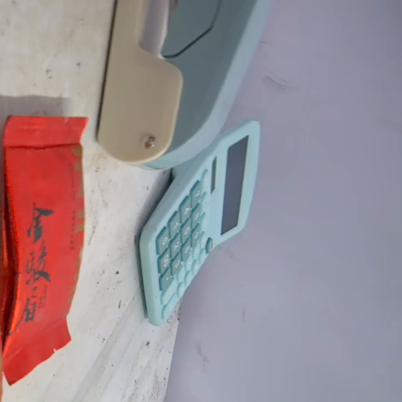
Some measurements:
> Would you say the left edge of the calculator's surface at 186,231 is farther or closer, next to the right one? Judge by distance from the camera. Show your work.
Normal (right, down, forward): [0.94, 0.20, -0.29]
Result: Closer
